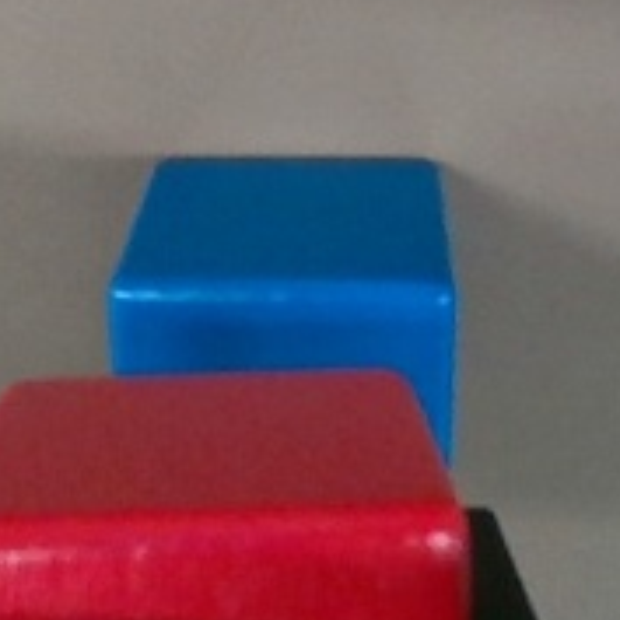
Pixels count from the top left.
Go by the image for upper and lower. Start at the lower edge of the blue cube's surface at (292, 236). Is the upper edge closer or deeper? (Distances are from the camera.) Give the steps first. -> Normal (right, down, forward): [-0.01, -0.87, -0.50]
Result: deeper
